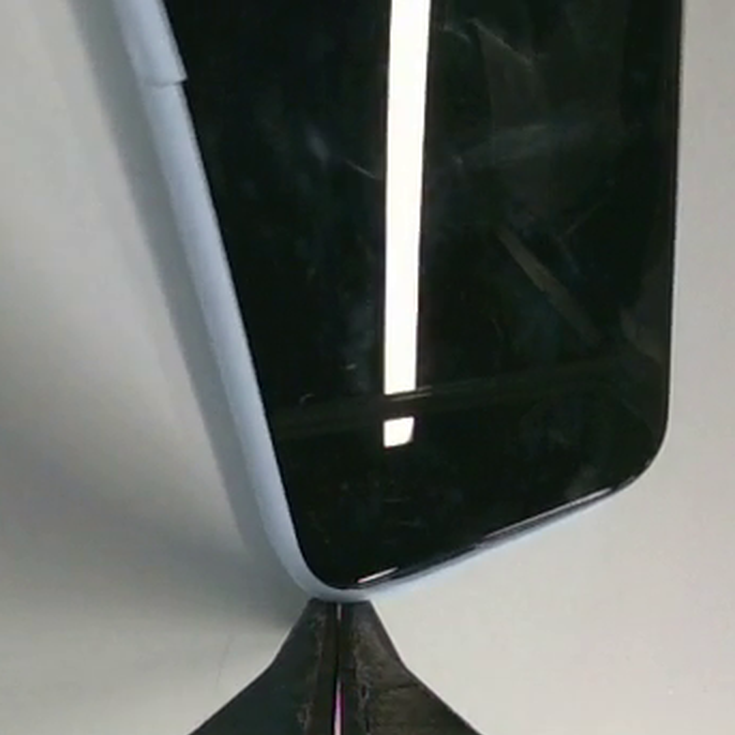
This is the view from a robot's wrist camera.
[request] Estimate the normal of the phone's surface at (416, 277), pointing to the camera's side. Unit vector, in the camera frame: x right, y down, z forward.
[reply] x=0.44, y=0.22, z=-0.87
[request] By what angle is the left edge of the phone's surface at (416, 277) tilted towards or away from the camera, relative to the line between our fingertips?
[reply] towards the camera by 24°
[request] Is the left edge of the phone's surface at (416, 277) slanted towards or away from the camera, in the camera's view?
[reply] towards the camera
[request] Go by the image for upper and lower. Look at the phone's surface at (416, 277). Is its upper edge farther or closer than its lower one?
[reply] closer
